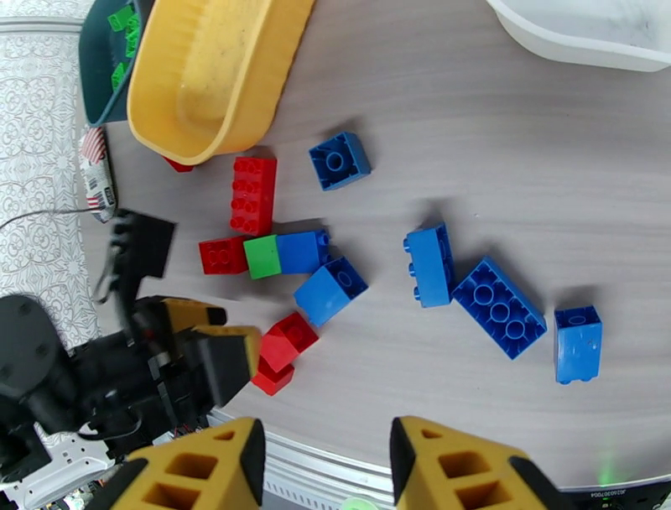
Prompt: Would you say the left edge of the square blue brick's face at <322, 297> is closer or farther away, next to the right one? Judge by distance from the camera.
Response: Farther away.

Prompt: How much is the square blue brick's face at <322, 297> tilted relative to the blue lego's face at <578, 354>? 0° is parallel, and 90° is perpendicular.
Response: 3 degrees.

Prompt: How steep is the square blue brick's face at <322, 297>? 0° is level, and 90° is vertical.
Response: 3 degrees.

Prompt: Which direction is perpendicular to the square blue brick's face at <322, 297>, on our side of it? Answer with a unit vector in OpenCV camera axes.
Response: x=-0.50, y=0.16, z=-0.85

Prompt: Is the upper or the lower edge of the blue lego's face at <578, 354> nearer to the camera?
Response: Upper.

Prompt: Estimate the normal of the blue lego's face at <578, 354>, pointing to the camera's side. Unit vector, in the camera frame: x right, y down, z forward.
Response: x=-0.46, y=0.19, z=-0.87

